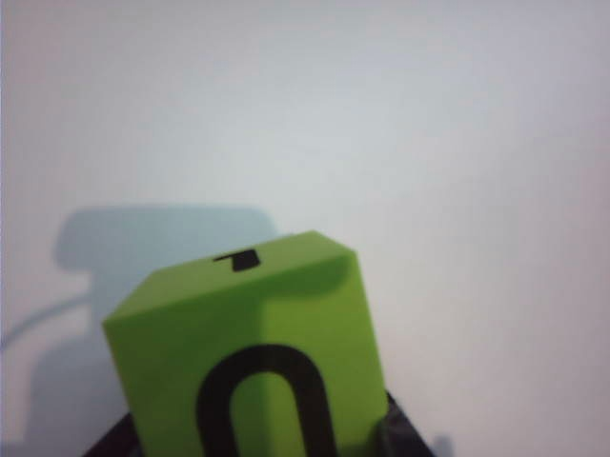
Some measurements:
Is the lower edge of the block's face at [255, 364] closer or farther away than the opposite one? farther away
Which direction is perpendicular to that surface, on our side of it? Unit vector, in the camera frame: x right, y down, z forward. [0.12, 0.10, -0.99]
